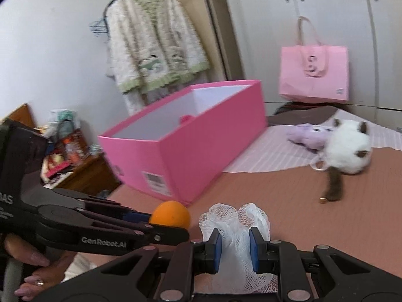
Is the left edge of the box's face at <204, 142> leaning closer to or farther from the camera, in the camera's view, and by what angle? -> Closer by 49 degrees.
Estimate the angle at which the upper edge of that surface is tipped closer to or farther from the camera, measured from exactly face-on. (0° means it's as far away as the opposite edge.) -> Closer by 8 degrees.
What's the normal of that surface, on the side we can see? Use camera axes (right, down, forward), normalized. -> x=0.74, y=0.11, z=-0.67
